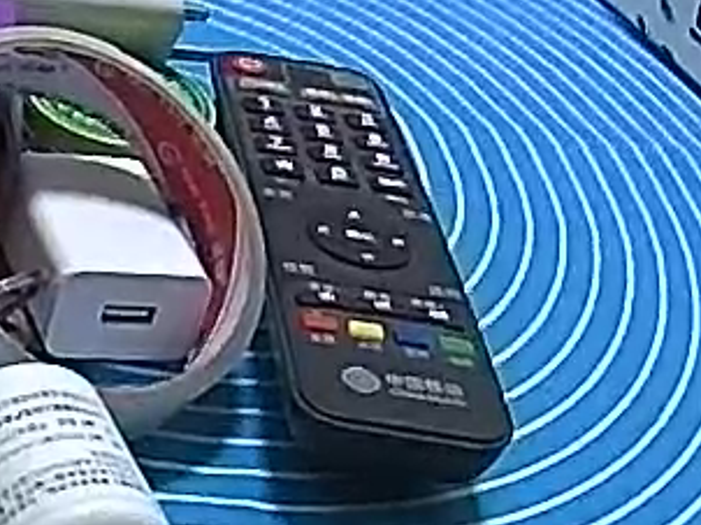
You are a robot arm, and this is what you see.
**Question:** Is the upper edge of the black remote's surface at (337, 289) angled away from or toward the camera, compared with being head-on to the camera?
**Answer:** Away from the camera.

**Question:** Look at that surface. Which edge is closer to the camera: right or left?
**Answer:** The left edge.

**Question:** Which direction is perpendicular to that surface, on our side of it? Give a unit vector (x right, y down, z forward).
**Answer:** [0.24, -0.83, -0.49]

